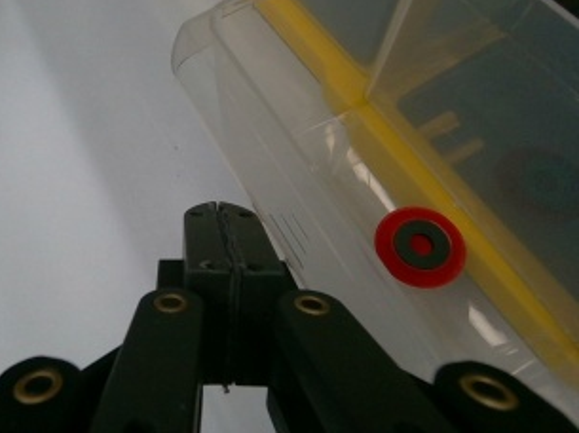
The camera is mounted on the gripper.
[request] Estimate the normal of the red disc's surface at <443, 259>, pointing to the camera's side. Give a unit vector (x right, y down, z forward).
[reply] x=-0.15, y=-0.20, z=-0.97
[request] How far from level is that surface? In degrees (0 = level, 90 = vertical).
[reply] 16 degrees.
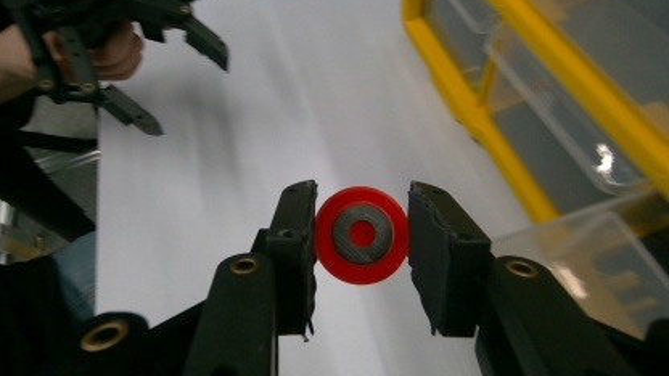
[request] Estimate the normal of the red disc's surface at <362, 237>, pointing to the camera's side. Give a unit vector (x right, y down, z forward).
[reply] x=0.04, y=-0.13, z=-0.99
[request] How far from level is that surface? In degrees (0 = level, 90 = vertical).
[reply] 23 degrees.
